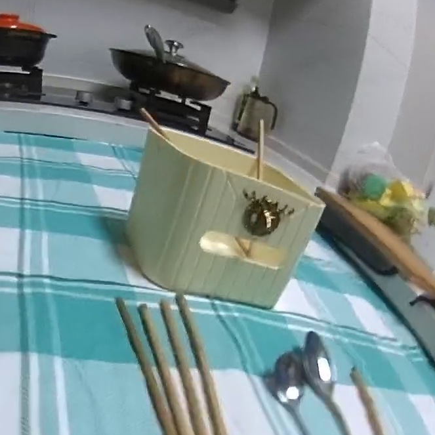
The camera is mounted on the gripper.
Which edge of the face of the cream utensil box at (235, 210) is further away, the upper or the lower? Lower.
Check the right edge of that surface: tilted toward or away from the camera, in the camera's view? Away.
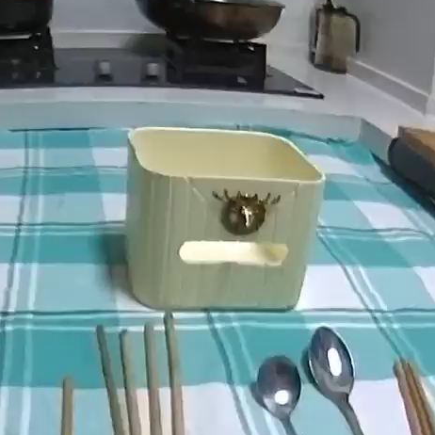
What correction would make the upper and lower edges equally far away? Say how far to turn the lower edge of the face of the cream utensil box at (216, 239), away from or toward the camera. Turn it toward the camera by 29°.
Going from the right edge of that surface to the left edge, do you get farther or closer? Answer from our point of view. Closer.
